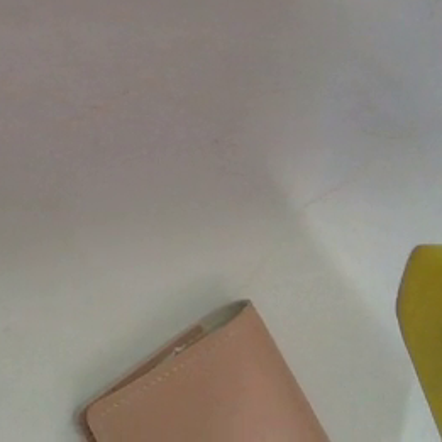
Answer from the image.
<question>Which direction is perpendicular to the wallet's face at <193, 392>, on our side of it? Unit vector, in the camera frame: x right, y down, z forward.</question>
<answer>[0.30, 0.14, -0.95]</answer>
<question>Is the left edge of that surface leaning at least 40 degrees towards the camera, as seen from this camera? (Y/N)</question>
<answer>N</answer>
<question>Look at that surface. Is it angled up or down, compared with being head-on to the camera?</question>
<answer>down</answer>
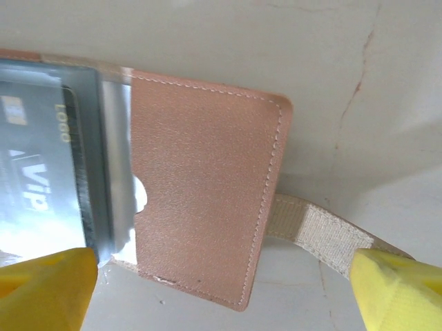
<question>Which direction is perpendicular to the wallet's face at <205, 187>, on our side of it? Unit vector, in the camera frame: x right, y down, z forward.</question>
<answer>[-0.23, 0.37, -0.90]</answer>
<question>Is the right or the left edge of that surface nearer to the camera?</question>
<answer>right</answer>
